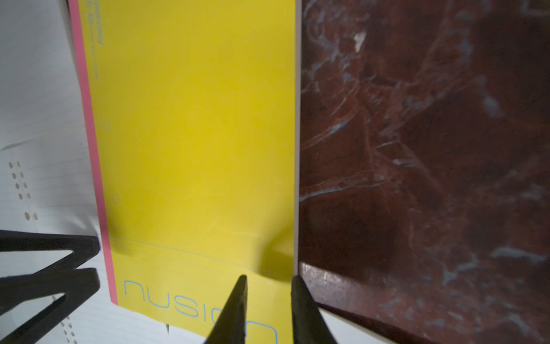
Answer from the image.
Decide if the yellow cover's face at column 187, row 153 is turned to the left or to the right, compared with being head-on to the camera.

left

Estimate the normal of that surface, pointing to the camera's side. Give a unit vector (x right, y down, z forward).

[-0.27, 0.16, -0.95]

